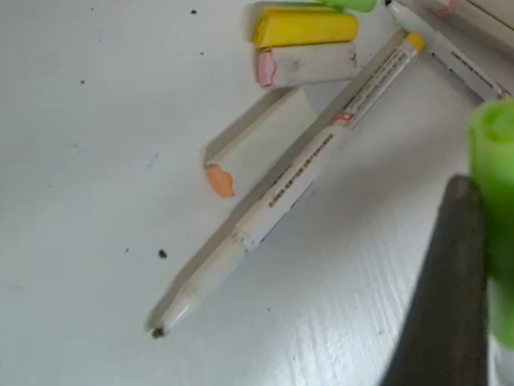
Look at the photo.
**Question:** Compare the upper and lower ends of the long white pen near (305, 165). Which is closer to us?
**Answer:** Lower

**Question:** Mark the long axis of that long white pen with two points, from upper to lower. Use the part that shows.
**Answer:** (418, 33) and (155, 338)

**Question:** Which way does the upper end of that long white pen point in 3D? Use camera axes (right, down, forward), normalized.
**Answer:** [0.65, -0.66, 0.37]

